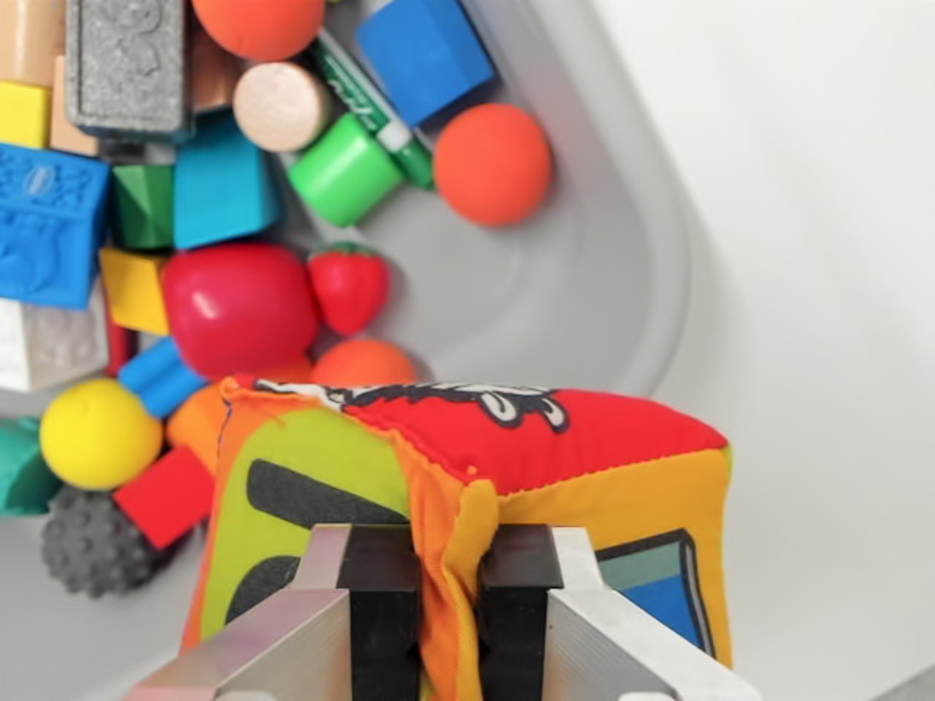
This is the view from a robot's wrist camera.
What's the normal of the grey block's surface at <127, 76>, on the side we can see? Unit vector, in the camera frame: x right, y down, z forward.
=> (0.10, 0.07, -0.99)
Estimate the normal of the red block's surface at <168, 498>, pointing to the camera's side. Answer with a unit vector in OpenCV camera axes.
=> (0.18, -0.04, -0.98)
